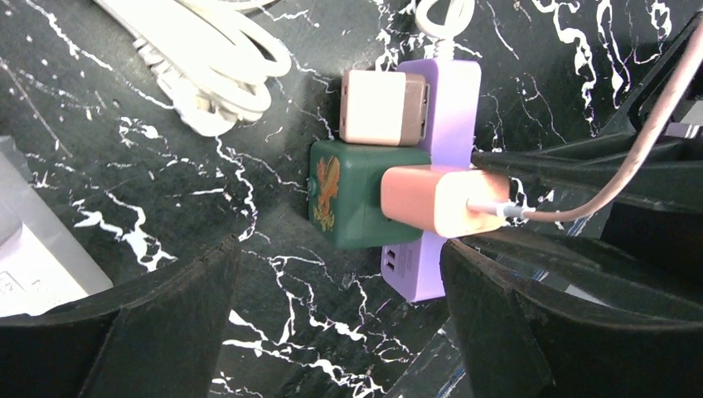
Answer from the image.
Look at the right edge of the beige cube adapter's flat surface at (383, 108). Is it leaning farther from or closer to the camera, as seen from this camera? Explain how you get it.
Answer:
Normal (right, down, forward): [0.23, 0.22, -0.95]
Result: Farther
